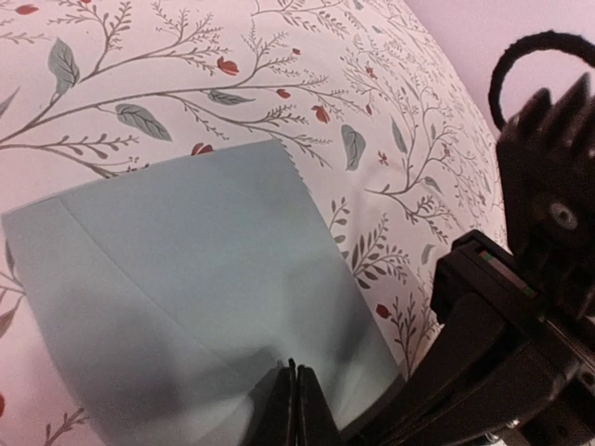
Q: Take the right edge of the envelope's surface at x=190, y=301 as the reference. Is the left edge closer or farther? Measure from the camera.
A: closer
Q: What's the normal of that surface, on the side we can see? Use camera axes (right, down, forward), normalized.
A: (0.59, -0.32, -0.74)
